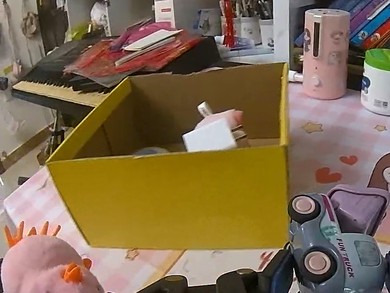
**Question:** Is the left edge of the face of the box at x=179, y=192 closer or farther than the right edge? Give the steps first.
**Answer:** Normal (right, down, forward): (-0.22, 0.54, -0.81)
Result: farther

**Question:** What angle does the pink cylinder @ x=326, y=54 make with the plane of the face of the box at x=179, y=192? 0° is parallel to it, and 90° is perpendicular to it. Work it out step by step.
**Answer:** Ends: upper x=327, y=9; lower x=325, y=99
Axis, lower to upper (right, down, forward): (-0.22, -0.85, -0.49)
Other normal: (-0.22, 0.54, -0.81)
Result: 1°

